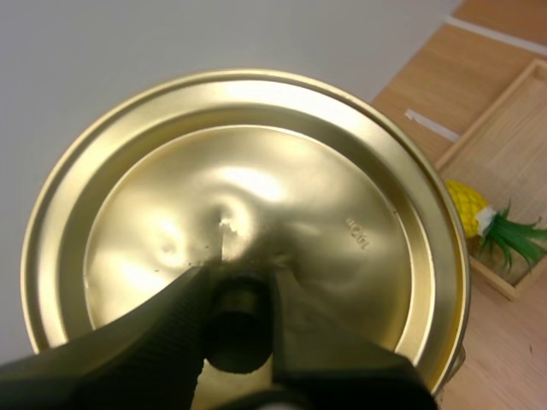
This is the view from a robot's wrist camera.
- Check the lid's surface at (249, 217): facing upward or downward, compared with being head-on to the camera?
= Down.
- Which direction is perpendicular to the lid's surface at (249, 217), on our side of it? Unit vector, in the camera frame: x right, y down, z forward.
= [-0.01, 0.12, -0.99]
